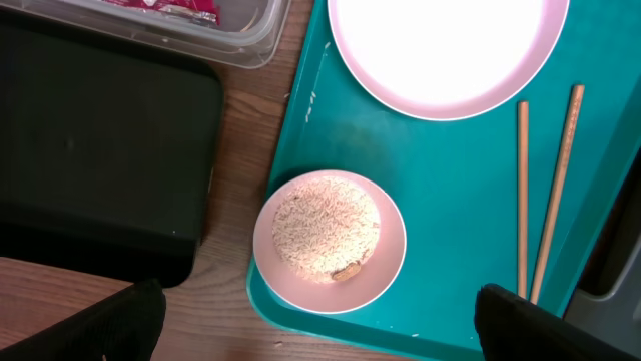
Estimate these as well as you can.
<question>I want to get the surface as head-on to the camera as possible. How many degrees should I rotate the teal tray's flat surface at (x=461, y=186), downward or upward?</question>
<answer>turn it upward by 14°</answer>
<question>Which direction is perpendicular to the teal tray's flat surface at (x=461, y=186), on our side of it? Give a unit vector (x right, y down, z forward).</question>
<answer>[0.02, 0.20, -0.98]</answer>
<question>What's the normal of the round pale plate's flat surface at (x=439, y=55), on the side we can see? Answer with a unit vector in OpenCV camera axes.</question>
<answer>[0.03, 0.18, -0.98]</answer>
